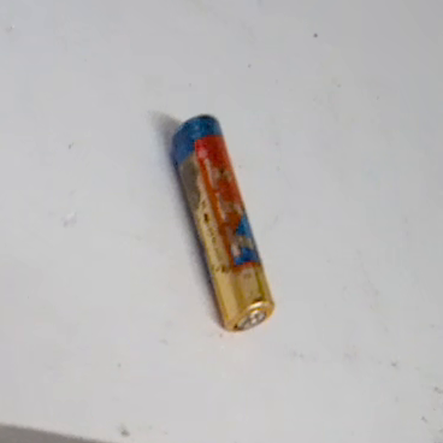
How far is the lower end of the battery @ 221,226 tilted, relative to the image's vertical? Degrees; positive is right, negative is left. 17
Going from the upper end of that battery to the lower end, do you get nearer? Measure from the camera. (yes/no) yes
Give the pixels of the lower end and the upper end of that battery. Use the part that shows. 252,326 and 189,119
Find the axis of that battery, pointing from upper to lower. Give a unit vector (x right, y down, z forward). x=0.33, y=0.83, z=-0.44
